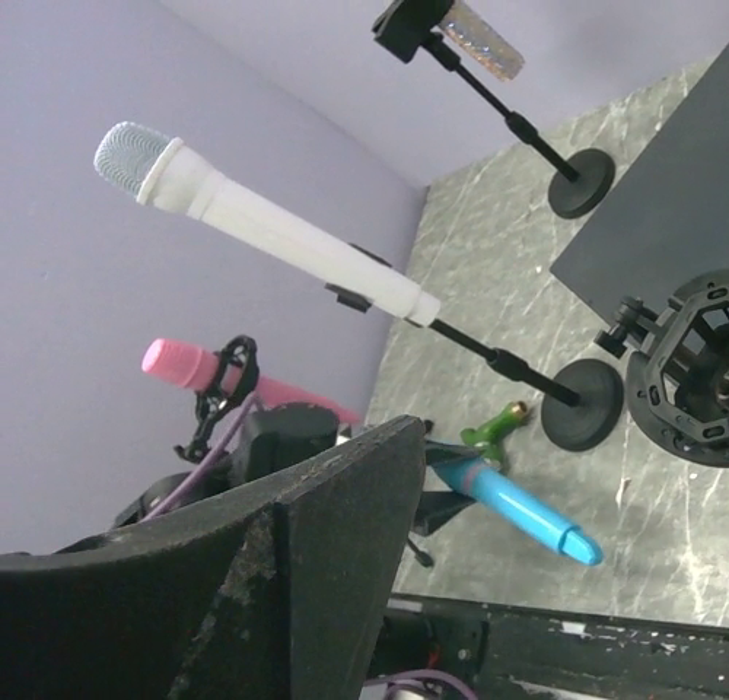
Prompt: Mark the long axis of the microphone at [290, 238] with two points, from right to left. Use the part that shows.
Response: [437, 314] and [101, 141]

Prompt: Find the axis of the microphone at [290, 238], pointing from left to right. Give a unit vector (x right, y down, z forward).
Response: (0.88, 0.42, 0.24)

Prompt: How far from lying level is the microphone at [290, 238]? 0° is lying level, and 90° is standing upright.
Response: 77 deg.

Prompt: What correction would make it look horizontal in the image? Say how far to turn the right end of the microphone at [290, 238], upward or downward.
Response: Turn it 27 deg upward.

